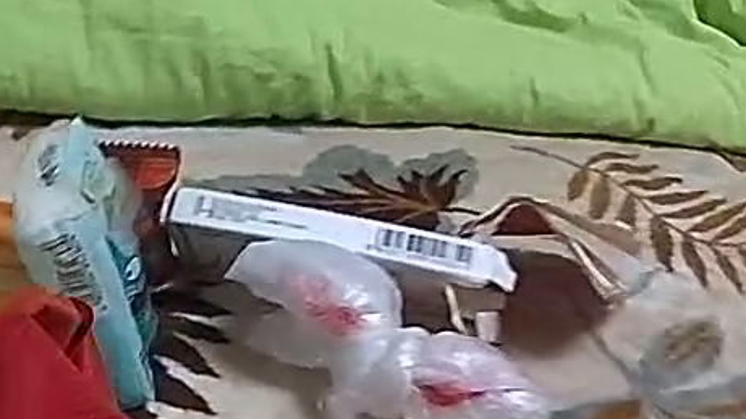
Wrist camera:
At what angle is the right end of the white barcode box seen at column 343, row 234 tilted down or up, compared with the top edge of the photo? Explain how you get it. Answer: Ends: right column 516, row 272; left column 167, row 201
Result: 12° down
